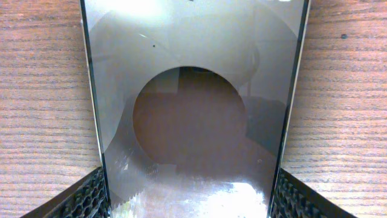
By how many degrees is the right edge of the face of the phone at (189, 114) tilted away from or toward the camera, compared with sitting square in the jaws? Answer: 0 degrees.
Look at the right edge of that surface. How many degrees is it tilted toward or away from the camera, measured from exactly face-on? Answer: 1 degree toward.
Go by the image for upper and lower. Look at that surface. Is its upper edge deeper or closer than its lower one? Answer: Closer.
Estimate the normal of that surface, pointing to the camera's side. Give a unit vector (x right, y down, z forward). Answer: [0.00, 0.29, -0.96]
